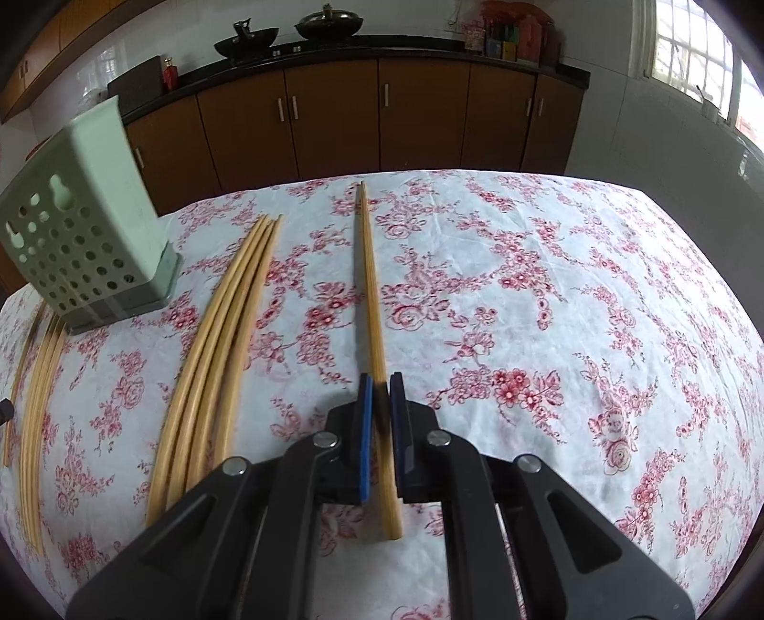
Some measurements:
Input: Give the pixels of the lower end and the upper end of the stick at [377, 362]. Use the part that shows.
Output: [392, 539] and [363, 181]
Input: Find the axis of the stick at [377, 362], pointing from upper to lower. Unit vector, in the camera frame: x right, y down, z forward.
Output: x=0.08, y=0.76, z=-0.65
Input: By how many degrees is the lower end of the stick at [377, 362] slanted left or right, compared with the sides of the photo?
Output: right by 5 degrees
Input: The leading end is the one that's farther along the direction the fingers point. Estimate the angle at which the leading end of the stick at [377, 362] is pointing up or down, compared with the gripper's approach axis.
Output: up by 35 degrees
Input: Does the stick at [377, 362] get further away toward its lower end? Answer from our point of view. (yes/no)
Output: no
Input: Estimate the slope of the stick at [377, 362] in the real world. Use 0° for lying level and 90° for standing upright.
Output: 1 degree
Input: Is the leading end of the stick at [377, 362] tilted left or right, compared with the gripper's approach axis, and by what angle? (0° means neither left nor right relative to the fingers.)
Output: left by 5 degrees
